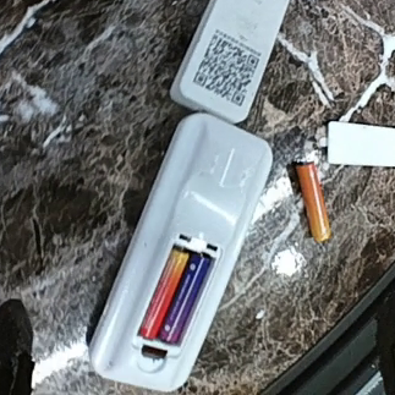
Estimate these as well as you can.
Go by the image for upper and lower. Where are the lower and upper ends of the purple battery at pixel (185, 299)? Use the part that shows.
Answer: (168, 343) and (202, 255)
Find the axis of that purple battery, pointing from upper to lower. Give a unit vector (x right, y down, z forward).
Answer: [-0.34, 0.94, -0.04]
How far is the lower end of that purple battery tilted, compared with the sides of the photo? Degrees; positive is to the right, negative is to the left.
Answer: -21
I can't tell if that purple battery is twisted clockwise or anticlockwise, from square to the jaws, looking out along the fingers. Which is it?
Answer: clockwise
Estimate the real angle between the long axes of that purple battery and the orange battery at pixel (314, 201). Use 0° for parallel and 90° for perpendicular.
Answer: 36°
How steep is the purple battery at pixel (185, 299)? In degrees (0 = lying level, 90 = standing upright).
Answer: 0°
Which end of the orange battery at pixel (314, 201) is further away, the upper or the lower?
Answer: lower
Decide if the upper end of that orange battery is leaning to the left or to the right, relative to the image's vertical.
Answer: left
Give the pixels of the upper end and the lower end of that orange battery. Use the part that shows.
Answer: (304, 162) and (323, 241)
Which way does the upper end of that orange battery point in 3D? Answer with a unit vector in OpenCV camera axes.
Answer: [-0.25, -0.96, -0.13]
